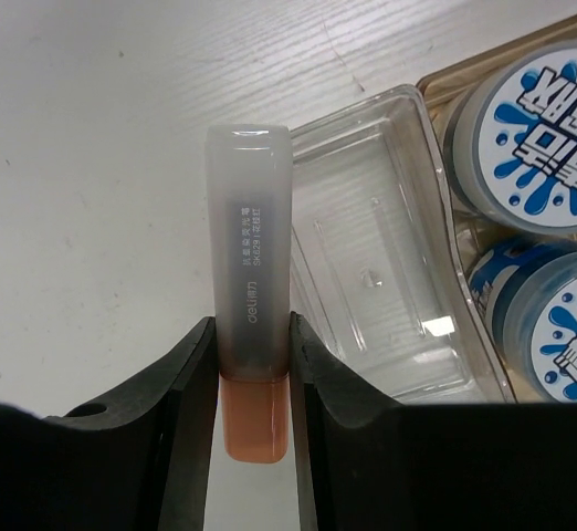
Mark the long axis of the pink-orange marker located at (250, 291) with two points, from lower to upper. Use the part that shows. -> (248, 462) and (253, 125)
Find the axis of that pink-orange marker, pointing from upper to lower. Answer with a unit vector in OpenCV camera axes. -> (-0.04, 0.94, 0.33)
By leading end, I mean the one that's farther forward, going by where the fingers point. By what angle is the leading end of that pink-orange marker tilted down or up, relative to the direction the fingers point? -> up by 60°
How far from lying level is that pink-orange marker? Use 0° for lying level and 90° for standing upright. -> 8°
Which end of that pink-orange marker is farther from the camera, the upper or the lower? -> lower
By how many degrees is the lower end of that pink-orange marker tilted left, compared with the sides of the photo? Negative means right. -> 1
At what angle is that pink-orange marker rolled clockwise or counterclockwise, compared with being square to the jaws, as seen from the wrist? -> clockwise by 3°
